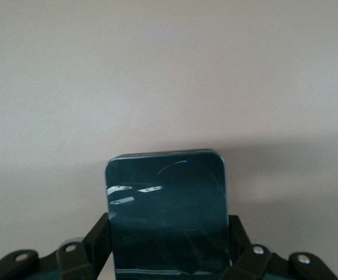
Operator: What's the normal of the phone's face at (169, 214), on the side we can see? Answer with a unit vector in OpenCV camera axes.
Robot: [-0.13, 0.06, -0.99]
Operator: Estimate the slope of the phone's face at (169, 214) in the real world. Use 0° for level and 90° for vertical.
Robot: 2 degrees
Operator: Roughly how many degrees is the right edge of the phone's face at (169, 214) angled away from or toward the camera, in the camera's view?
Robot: Toward by 8 degrees
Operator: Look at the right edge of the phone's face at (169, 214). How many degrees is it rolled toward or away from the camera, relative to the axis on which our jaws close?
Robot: Toward by 3 degrees
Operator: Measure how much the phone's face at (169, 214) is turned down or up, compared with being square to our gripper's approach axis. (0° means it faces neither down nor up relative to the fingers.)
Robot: Up by 3 degrees
